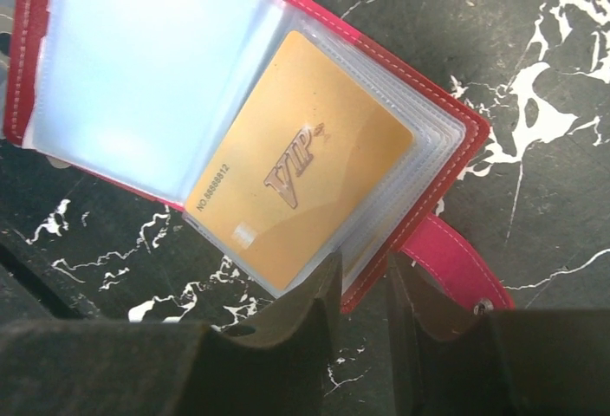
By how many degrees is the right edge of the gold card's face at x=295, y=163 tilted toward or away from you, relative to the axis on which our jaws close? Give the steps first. Normal (right, down, forward): (-0.35, 0.30, -0.89)
Line between the fingertips: (0.99, -0.01, -0.15)
Result: Toward by 13 degrees
